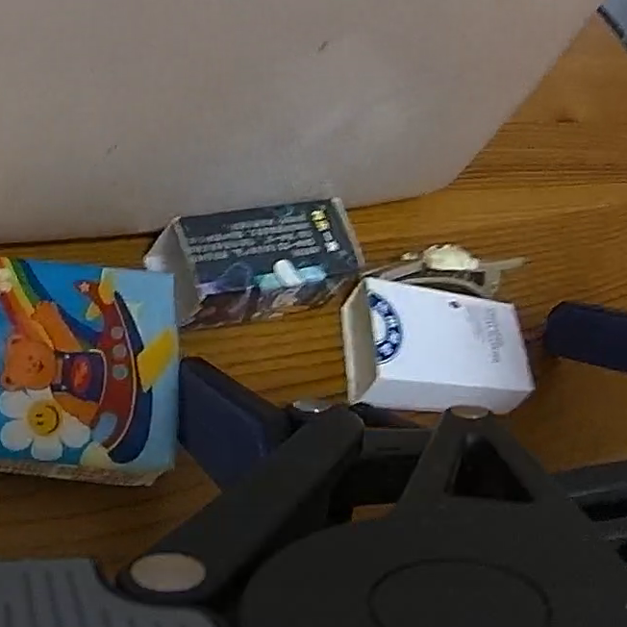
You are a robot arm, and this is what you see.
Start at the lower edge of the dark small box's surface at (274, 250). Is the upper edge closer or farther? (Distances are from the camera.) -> farther
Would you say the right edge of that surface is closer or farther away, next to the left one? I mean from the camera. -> farther away
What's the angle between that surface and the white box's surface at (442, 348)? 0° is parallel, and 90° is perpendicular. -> 2 deg
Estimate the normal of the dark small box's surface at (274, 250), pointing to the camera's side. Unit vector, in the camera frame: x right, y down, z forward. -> x=0.47, y=-0.43, z=-0.77
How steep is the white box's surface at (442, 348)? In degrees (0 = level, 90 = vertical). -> 1 deg
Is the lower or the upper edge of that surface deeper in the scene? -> upper
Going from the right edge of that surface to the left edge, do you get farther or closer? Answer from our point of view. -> closer
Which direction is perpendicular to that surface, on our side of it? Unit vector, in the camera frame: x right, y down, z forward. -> x=0.46, y=-0.46, z=-0.76
